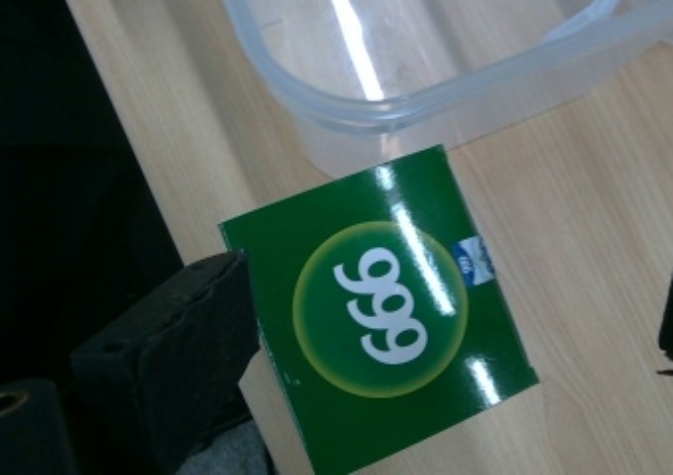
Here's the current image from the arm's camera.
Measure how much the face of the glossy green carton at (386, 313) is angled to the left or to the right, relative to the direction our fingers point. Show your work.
Normal (right, down, forward): [-0.06, -0.10, -0.99]
Fingers: [0.17, -0.31, 0.94]
Result: 8 degrees right
